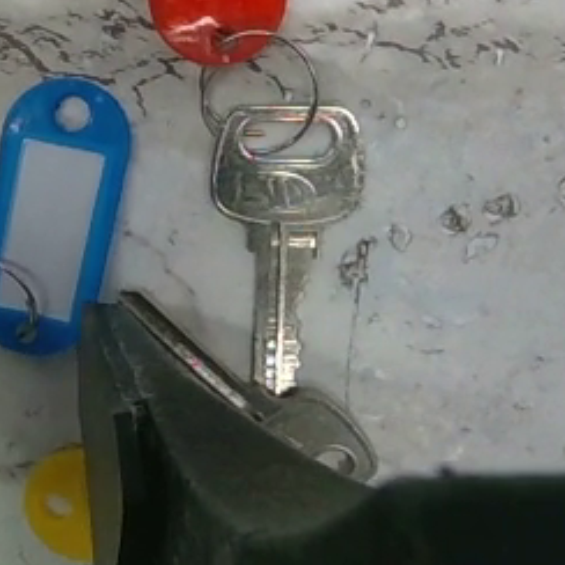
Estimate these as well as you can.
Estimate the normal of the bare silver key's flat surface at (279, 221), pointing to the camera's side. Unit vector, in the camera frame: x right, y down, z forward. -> (0.07, 0.26, -0.96)
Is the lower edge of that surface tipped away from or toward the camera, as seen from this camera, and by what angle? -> away by 11°
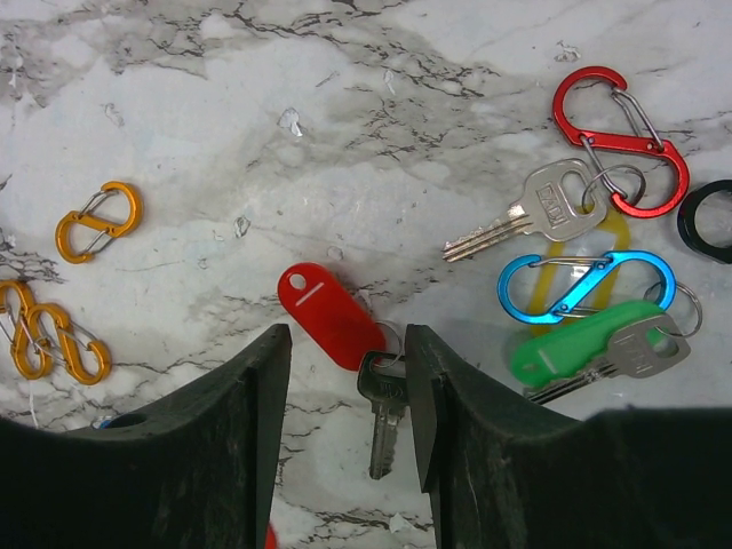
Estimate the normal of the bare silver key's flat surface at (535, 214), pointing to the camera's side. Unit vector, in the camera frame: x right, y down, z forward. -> (-0.40, 0.02, -0.92)
